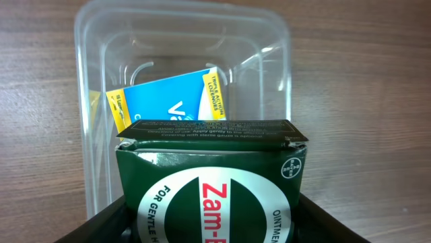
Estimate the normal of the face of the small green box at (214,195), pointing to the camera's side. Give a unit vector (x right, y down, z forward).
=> [-0.03, 0.31, -0.95]
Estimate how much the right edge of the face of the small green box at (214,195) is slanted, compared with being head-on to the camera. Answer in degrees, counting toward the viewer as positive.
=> 2
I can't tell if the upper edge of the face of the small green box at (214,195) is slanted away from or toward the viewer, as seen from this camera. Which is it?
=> toward
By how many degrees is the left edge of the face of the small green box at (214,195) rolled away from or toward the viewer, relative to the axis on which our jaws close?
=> away by 1°
